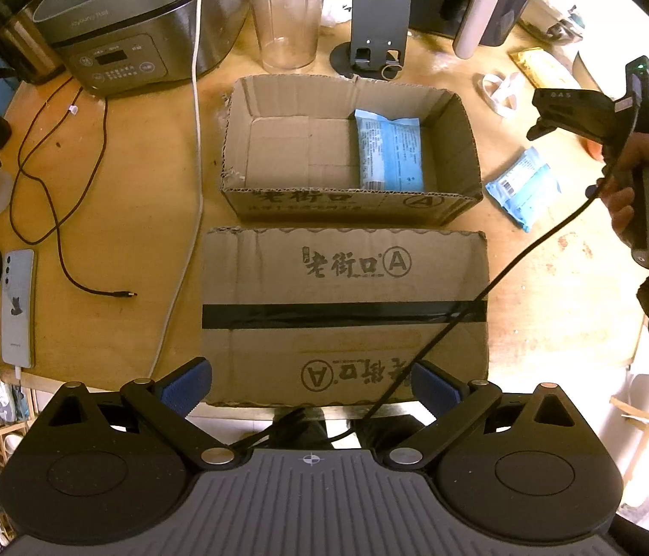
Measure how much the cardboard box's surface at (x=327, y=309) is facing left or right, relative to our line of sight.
Right by 5 deg
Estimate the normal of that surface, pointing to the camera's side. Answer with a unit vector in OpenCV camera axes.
(0.08, -0.13, -0.99)
